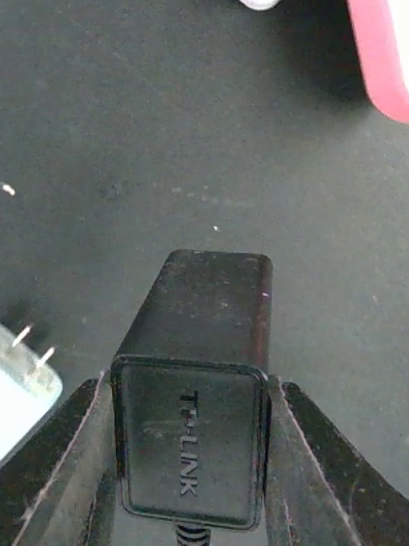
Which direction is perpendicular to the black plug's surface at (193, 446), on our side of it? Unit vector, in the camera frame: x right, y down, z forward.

(-0.13, 0.36, -0.92)

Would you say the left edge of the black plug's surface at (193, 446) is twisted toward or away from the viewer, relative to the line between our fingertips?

Away from the viewer

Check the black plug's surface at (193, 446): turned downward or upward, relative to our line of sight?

Downward

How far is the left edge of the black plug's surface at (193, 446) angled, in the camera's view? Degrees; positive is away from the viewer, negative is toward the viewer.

11

